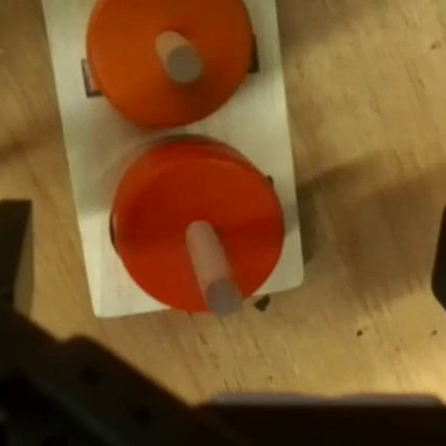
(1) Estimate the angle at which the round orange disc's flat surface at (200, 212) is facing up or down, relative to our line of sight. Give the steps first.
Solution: Normal (right, down, forward): (0.12, 0.33, -0.94)
Result: 19 degrees down
